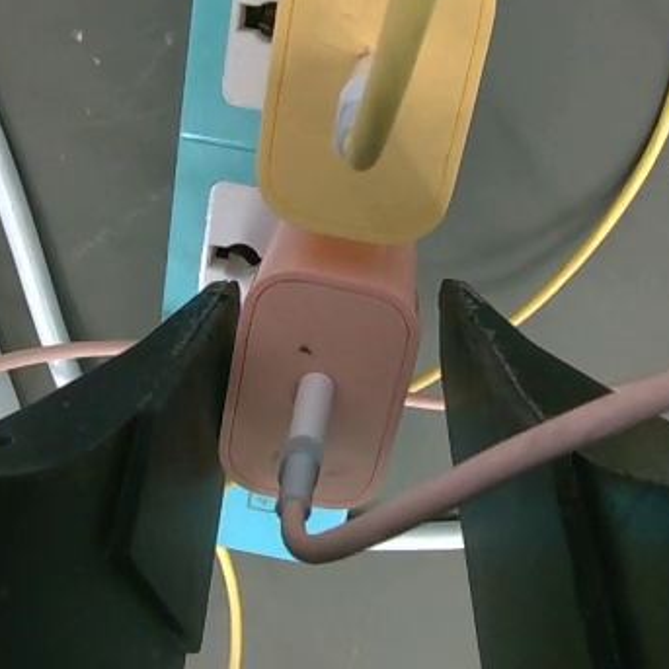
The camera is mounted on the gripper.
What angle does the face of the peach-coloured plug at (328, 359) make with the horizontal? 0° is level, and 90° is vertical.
2°

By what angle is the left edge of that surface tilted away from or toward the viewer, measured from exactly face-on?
7° away

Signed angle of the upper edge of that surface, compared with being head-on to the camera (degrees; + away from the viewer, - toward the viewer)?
-30

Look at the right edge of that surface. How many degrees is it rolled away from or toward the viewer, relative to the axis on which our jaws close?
4° toward

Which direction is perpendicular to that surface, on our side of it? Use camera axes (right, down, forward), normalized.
(-0.09, 0.48, -0.87)

